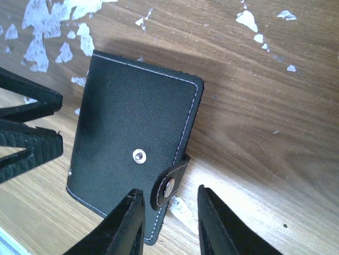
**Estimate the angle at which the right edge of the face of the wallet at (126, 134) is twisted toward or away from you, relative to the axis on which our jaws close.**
toward me by 25°

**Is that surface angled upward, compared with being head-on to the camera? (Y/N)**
N

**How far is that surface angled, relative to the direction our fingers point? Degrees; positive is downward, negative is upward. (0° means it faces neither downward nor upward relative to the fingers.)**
-21

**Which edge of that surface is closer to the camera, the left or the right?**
the right edge

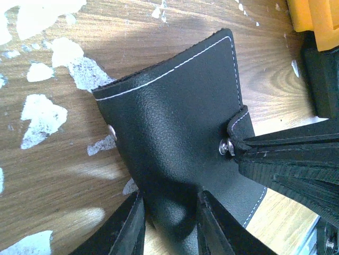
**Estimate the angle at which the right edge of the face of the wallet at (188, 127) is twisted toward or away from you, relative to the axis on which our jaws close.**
away from me by 41°

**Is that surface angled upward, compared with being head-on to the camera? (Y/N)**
N

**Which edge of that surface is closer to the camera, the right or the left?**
the left edge

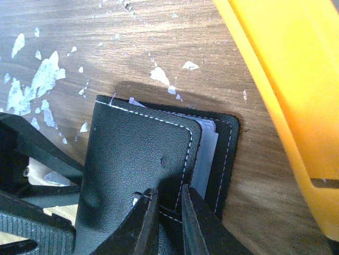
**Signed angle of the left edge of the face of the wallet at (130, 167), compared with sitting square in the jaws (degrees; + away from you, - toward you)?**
28

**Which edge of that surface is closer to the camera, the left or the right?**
the right edge

